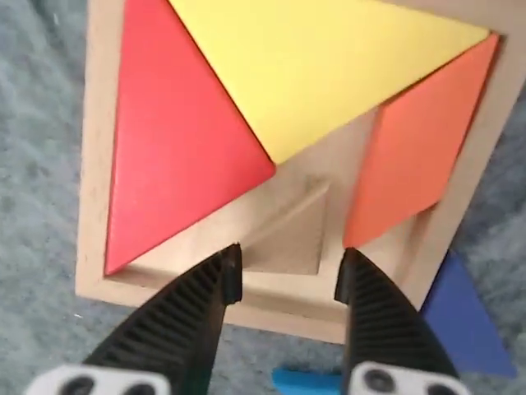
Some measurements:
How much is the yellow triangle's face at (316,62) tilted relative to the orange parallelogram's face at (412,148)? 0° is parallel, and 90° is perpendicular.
1°
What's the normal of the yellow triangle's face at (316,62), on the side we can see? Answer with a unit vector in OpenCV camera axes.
[0.00, 0.39, -0.92]
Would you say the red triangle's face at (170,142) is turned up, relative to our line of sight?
no
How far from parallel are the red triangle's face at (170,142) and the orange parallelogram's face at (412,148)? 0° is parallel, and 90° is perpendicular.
3°
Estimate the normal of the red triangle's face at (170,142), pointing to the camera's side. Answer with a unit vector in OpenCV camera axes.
[-0.04, 0.37, -0.93]
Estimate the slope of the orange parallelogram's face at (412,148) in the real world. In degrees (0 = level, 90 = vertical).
4°
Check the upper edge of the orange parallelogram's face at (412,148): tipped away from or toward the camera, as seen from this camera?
toward the camera
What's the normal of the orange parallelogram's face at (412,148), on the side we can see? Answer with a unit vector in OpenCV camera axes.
[0.01, 0.38, -0.93]
